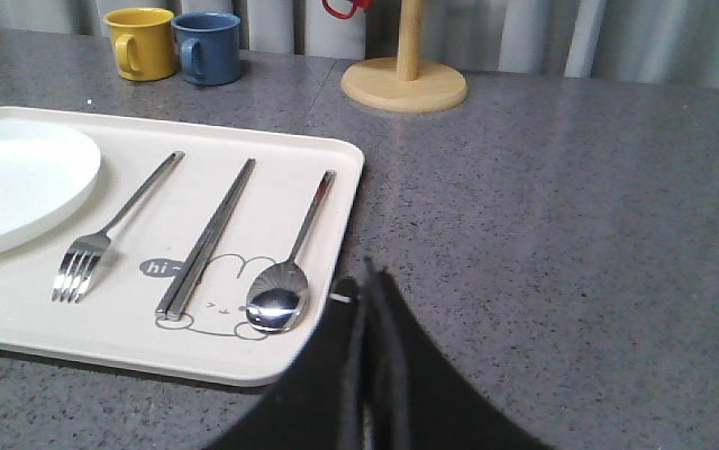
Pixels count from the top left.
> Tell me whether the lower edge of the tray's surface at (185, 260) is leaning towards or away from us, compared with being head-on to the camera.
towards
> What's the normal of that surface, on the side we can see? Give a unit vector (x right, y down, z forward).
(0.04, -0.80, -0.60)
